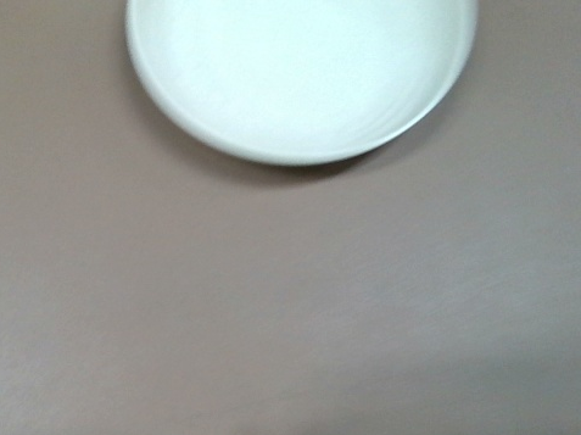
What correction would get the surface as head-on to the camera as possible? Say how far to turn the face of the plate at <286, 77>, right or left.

turn it left by 9 degrees

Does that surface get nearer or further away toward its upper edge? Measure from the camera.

further away

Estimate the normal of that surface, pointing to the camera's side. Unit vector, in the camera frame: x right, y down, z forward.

[0.15, -0.34, -0.93]

